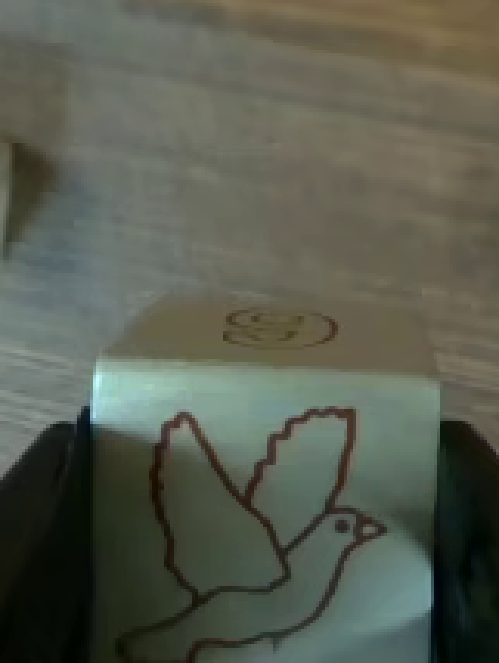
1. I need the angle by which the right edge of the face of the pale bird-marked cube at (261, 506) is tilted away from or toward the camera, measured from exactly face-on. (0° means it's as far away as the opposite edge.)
Toward the camera by 2 degrees
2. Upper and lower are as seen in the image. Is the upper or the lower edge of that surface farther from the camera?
The lower edge
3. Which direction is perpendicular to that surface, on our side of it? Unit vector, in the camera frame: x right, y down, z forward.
x=-0.04, y=0.22, z=-0.97
